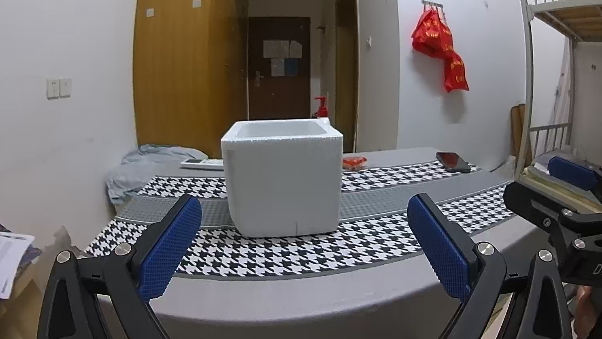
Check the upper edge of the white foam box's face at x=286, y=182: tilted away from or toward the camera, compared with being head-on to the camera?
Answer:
Toward
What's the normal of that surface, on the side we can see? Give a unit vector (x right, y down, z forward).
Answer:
x=0.13, y=0.33, z=-0.93
